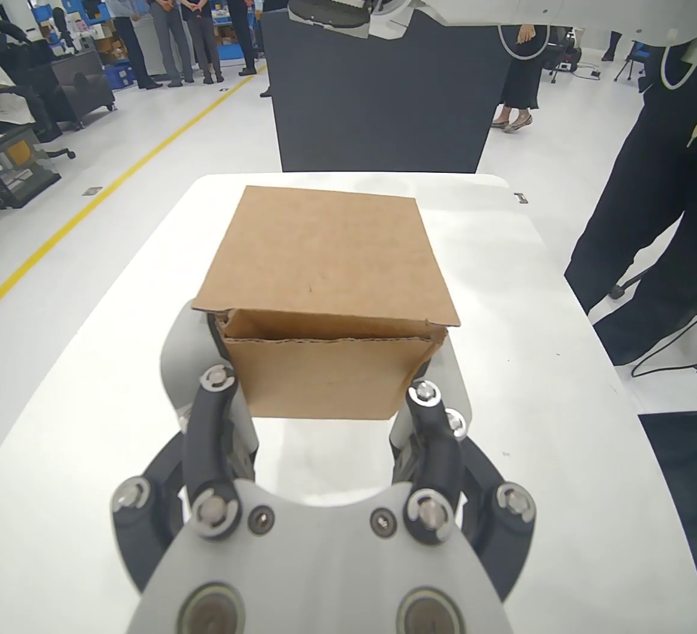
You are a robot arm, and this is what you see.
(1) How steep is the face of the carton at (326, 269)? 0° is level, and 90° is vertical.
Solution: 7 degrees
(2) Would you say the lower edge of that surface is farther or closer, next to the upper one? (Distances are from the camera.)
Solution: closer
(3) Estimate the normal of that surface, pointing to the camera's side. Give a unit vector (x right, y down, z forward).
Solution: x=0.13, y=-0.64, z=-0.76
